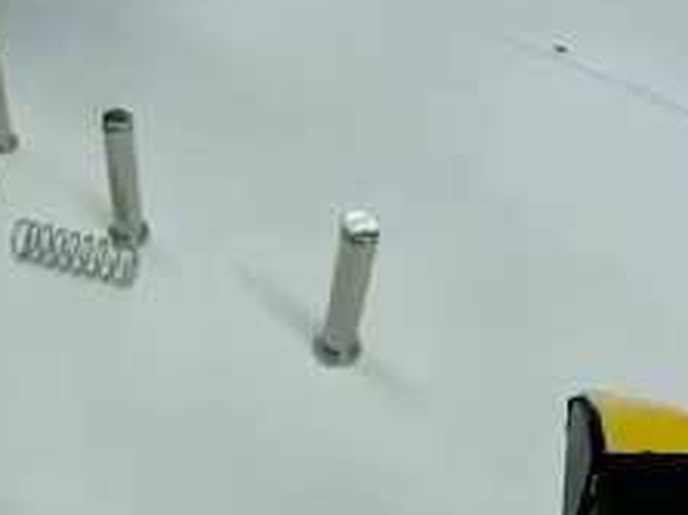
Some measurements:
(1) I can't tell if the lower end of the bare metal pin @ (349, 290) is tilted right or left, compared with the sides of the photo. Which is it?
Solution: left
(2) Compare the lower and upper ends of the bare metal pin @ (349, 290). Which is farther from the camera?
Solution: the lower end
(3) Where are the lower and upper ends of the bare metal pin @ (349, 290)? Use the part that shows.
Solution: (332, 366) and (364, 213)
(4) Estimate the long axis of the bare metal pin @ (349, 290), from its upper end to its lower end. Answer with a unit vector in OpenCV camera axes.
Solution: [-0.13, 0.74, 0.66]
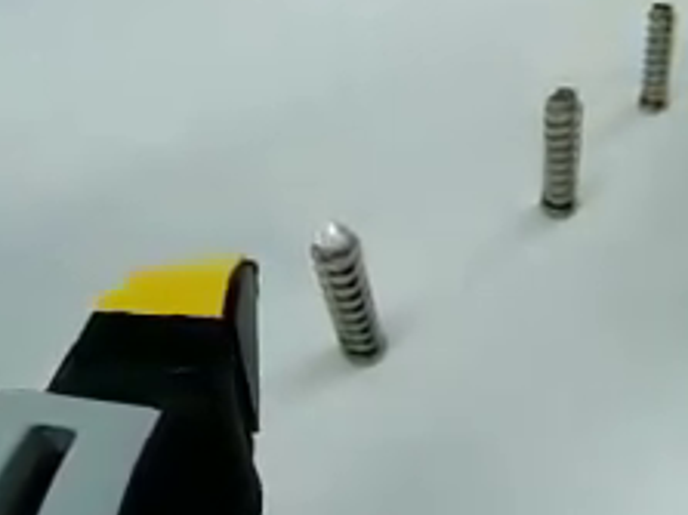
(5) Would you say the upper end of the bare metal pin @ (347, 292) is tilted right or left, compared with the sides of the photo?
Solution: left
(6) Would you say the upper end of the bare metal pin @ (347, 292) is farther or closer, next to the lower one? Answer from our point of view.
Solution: closer
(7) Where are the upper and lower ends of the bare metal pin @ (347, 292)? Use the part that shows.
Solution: (327, 223) and (369, 360)
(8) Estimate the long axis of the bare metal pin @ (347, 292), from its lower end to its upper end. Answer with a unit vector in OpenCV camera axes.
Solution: [-0.17, -0.69, -0.71]
